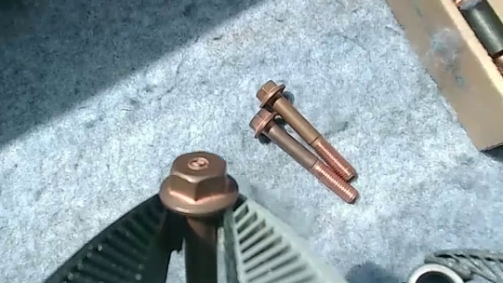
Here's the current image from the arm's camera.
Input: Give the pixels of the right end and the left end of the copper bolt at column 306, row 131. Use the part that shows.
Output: column 353, row 177 and column 261, row 86
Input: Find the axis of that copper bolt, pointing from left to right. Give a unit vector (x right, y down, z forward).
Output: (0.69, 0.72, -0.08)
